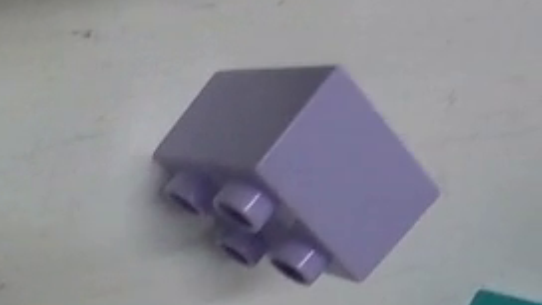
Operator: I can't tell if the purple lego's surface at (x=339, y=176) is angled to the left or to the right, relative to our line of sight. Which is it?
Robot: To the right.
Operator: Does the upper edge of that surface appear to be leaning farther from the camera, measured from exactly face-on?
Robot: No.
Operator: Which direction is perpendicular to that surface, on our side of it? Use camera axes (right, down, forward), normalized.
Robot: x=0.58, y=0.09, z=-0.81
